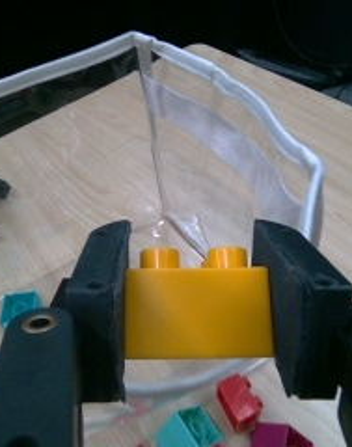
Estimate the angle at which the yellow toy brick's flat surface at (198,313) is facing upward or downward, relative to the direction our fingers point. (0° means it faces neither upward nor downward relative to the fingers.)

Upward by 28 degrees.

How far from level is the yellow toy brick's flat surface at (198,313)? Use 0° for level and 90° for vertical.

32 degrees.

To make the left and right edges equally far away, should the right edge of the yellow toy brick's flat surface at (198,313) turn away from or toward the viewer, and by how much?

Turn it toward the viewer by 6 degrees.

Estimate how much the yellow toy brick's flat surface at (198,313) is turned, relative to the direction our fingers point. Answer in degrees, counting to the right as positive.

0

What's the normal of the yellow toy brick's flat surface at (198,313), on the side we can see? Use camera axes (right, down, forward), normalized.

x=0.05, y=-0.18, z=-0.98

